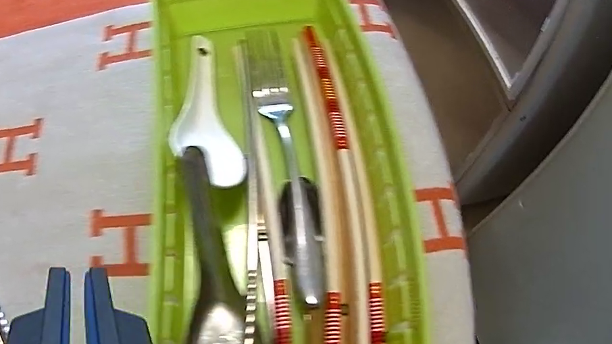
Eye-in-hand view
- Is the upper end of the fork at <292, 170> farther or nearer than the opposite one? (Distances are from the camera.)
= Farther
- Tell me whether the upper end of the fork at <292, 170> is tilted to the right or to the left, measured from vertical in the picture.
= Left
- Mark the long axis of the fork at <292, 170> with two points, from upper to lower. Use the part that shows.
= <254, 35> and <314, 308>
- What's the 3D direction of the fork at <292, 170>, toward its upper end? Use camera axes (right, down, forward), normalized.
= x=-0.21, y=-0.85, z=0.49
